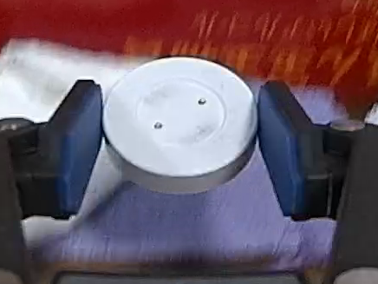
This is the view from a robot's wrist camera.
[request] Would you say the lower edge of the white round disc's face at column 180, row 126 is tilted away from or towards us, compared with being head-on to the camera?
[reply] towards us
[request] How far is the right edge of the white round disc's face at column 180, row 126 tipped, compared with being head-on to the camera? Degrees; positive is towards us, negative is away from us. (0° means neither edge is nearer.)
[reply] 3
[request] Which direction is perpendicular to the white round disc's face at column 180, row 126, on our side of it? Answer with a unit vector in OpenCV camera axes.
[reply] (-0.03, -0.56, -0.83)
